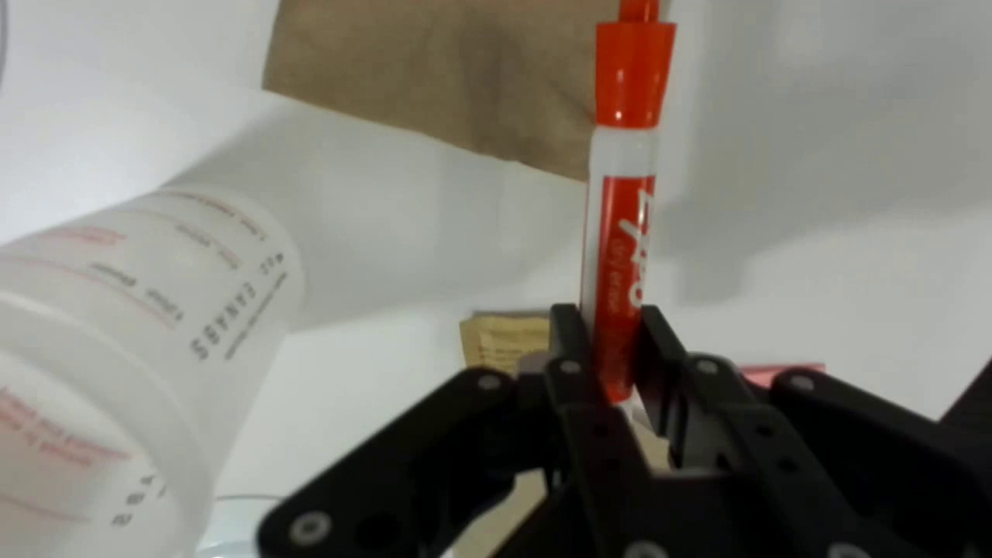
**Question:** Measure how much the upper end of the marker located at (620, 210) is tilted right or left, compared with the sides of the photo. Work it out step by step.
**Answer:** Ends: upper (638, 0); lower (604, 401)
Result: Right by 5 degrees.

